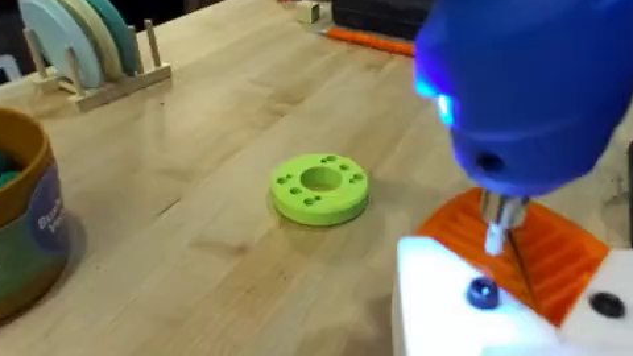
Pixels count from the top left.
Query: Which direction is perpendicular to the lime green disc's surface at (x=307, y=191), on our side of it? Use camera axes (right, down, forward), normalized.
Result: (0.01, -0.79, -0.61)
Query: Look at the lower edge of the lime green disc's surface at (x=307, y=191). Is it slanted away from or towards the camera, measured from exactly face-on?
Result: towards
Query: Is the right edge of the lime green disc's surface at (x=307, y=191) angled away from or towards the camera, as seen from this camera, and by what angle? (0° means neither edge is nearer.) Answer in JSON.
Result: {"direction": "none", "degrees": 0}
